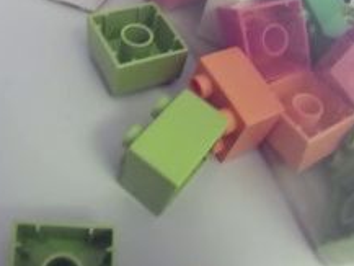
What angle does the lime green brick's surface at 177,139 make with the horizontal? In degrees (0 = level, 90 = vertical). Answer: 2°
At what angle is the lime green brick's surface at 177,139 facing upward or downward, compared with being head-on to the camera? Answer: 28° upward
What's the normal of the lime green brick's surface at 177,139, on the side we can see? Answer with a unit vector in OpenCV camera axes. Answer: x=0.20, y=-0.48, z=-0.86
